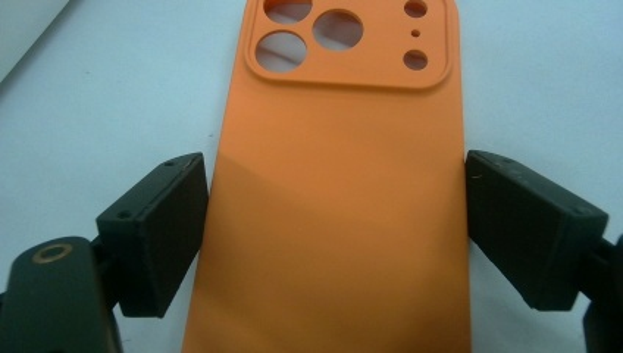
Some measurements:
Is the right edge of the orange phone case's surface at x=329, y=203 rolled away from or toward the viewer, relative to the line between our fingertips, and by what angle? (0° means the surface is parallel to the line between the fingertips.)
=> Toward by 3 degrees.
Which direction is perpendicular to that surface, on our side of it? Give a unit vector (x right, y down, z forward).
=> [-0.05, -0.21, -0.98]
